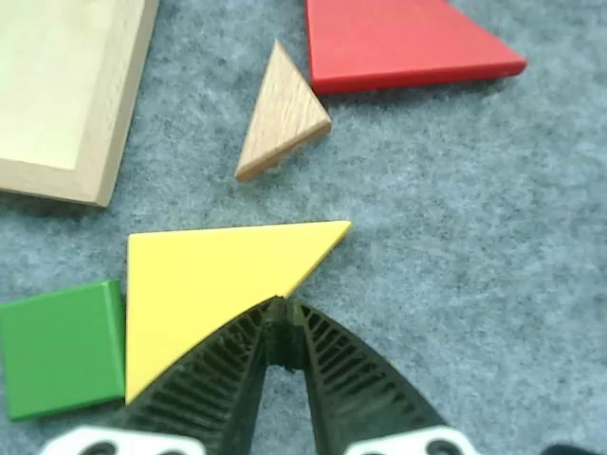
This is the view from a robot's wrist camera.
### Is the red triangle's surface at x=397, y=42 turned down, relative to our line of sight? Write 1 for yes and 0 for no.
0

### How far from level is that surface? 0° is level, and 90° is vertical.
3 deg

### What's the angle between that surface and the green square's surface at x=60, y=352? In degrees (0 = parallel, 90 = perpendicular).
2 deg

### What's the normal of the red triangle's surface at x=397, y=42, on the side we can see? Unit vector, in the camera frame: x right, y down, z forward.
[-0.06, -0.20, -0.98]

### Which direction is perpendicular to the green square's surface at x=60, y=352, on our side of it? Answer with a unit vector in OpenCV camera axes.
[-0.05, -0.16, -0.99]

